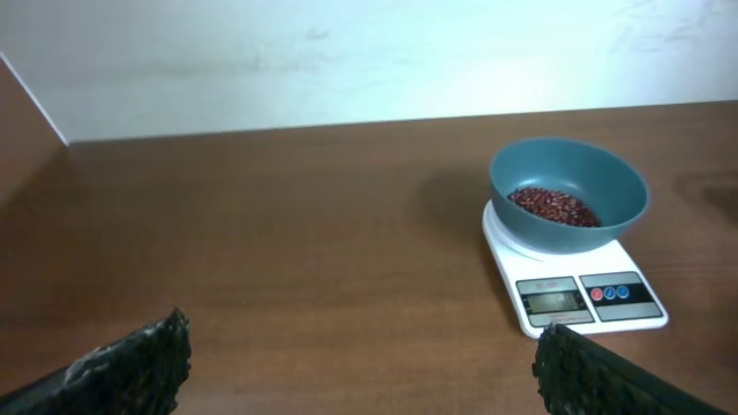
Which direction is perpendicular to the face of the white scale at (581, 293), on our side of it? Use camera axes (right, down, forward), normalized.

x=-0.03, y=-0.66, z=-0.75

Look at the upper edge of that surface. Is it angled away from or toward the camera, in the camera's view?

Away.

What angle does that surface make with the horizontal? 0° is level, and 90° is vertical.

7 degrees.

